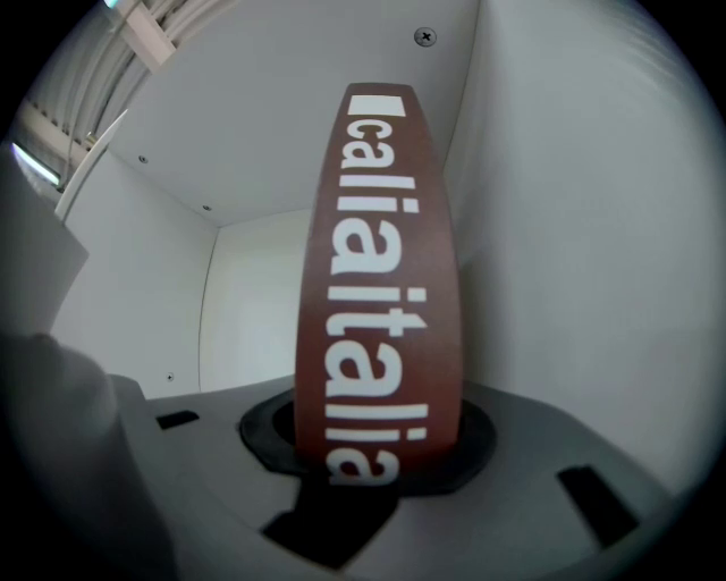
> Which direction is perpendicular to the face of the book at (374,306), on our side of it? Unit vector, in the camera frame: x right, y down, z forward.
(-0.02, -0.20, -0.98)
